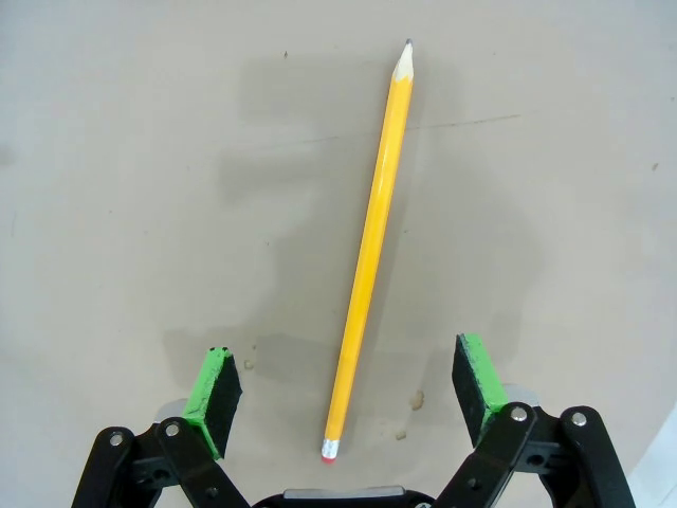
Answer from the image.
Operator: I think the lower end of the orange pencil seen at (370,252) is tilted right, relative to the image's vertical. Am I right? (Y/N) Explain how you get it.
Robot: Ends: lower (326,462); upper (409,41)
Result: N
